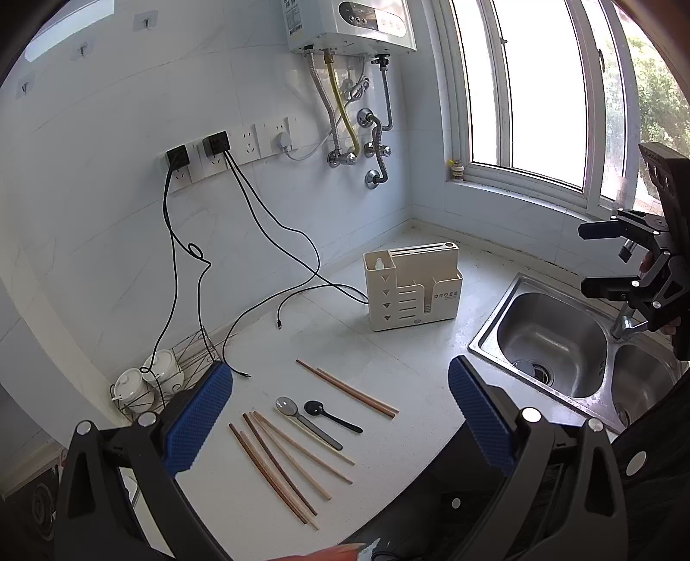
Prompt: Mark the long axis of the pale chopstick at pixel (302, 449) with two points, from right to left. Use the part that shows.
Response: (353, 482) and (254, 412)

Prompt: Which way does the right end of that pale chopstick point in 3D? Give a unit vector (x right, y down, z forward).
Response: x=0.81, y=0.24, z=-0.54

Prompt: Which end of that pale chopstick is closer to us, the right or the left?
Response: right

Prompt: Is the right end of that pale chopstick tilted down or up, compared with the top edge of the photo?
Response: down

